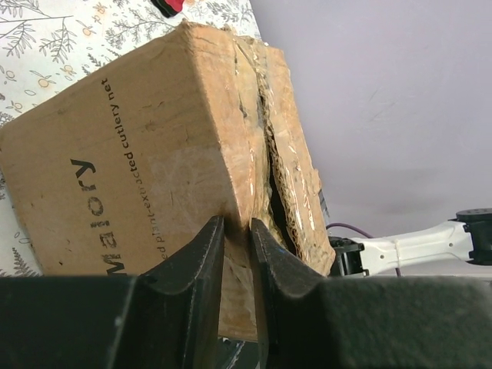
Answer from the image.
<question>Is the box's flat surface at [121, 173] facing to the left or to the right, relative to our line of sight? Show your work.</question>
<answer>Normal (right, down, forward): [-0.42, 0.33, -0.84]
Result: Left.</answer>
